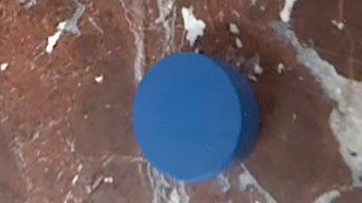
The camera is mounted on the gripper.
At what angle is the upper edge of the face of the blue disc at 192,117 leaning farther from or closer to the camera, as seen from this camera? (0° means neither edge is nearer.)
Closer by 2 deg.
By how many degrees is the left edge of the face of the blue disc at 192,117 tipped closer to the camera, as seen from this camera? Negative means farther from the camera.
-22
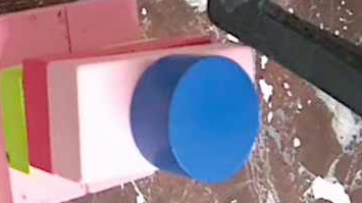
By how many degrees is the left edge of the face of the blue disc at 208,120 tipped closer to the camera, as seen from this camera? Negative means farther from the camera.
42
